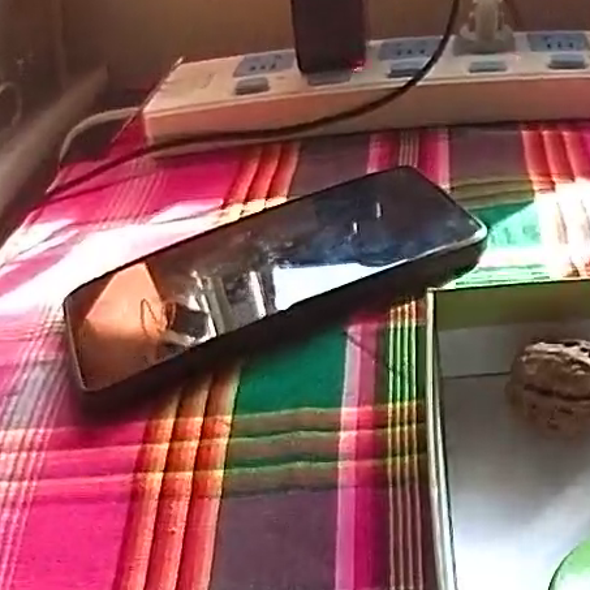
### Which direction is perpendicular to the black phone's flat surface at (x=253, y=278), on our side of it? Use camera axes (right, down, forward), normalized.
(-0.19, -0.80, -0.57)

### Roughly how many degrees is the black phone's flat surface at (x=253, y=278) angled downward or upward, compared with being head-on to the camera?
up by 56 degrees

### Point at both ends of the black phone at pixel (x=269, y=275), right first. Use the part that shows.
(x=479, y=206) and (x=67, y=357)

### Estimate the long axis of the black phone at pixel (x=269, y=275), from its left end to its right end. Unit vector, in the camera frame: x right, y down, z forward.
(0.93, -0.32, 0.16)

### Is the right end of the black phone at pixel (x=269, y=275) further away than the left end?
yes

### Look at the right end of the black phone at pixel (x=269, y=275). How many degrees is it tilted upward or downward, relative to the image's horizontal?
up by 20 degrees

